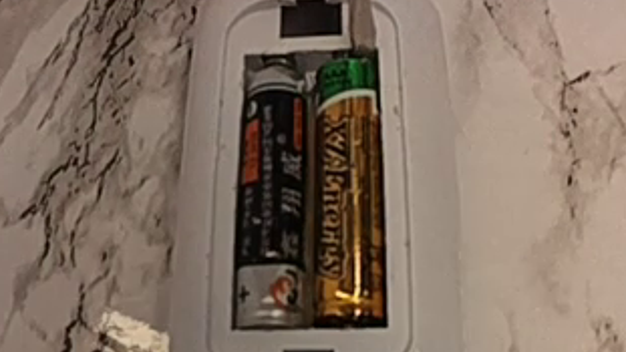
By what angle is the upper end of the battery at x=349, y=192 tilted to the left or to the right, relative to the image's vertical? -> 0°
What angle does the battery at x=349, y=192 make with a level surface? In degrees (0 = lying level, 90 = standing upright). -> 2°
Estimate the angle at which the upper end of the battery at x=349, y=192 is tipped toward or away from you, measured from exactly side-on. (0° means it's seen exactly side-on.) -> away by 25°
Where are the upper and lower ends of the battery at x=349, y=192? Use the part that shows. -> x=349, y=57 and x=348, y=327
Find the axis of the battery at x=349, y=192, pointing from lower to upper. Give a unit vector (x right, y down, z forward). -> (0.02, -0.90, 0.43)
